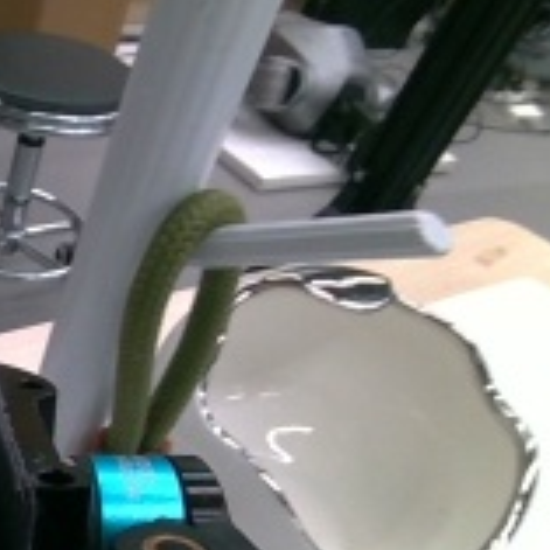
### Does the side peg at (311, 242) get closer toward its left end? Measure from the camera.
No

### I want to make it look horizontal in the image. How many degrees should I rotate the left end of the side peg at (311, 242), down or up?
Turn it up by 4°

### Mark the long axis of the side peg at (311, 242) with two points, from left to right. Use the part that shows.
(190, 250) and (450, 232)

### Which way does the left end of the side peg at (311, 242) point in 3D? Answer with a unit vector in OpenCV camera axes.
x=-0.82, y=0.00, z=0.57

